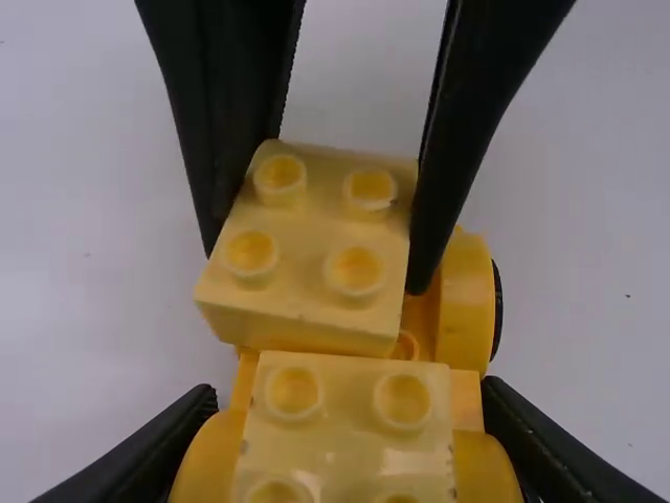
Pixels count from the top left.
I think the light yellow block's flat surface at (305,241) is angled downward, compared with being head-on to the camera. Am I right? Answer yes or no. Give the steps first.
Normal (right, down, forward): [0.02, -0.49, -0.87]
Result: no
